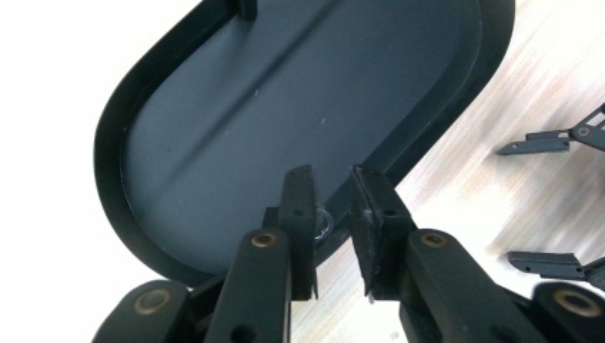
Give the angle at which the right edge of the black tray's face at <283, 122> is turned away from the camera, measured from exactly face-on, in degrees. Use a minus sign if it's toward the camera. 6
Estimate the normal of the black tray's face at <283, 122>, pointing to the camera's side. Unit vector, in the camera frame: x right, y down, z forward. (0.16, -0.01, -0.99)
